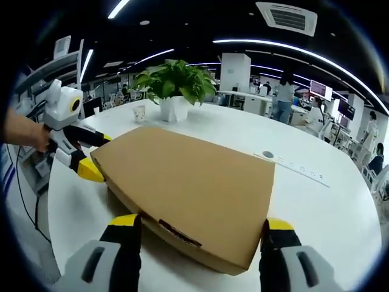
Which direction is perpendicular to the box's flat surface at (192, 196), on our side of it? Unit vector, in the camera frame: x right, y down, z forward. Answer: x=-0.01, y=-0.88, z=-0.47
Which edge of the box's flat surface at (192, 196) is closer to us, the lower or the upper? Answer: Lower
